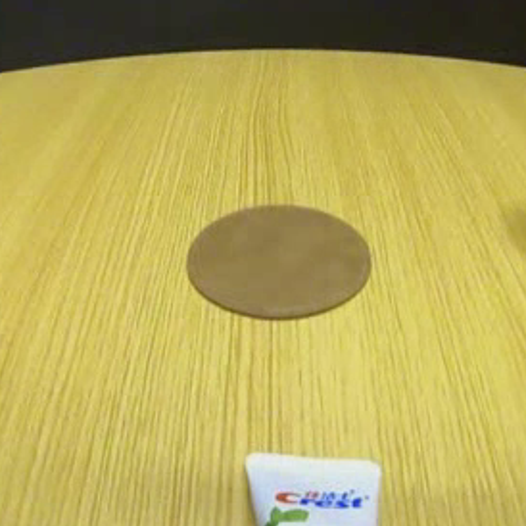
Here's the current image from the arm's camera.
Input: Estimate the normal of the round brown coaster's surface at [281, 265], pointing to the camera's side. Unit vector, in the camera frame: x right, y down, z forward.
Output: (-0.03, -0.75, -0.67)
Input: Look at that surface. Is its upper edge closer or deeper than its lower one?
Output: Deeper
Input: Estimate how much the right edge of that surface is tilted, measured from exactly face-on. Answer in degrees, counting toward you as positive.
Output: 0
